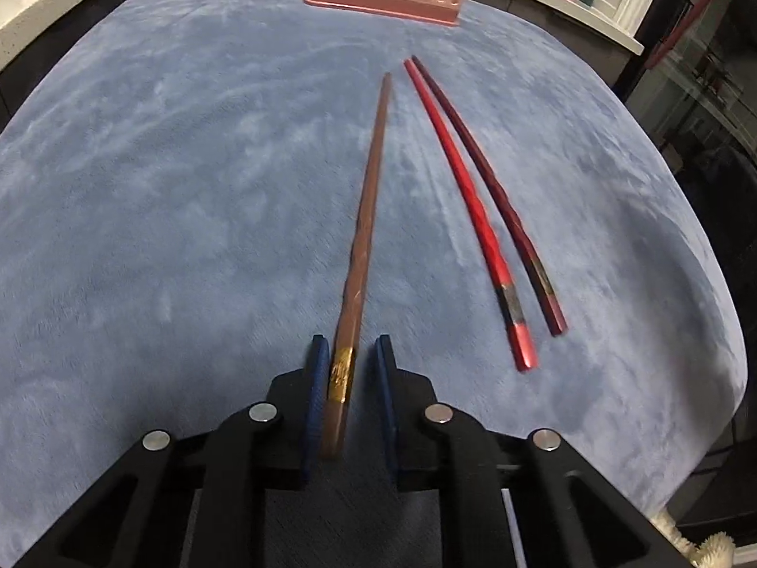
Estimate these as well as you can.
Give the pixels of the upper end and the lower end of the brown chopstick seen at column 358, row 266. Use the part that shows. column 387, row 73 and column 327, row 458
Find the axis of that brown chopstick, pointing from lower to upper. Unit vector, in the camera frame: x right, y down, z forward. x=0.10, y=-0.87, z=0.49
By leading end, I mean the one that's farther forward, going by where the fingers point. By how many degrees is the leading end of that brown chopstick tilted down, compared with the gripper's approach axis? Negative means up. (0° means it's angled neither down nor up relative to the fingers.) -41
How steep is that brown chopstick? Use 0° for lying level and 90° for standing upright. 0 degrees.
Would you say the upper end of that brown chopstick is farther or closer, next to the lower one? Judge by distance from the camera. Farther.
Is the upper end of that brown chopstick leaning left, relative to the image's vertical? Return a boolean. False
